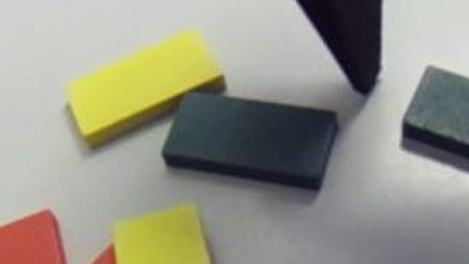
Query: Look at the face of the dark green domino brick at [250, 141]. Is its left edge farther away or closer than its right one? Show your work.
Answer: Normal (right, down, forward): x=-0.14, y=-0.59, z=-0.80
Result: Farther away
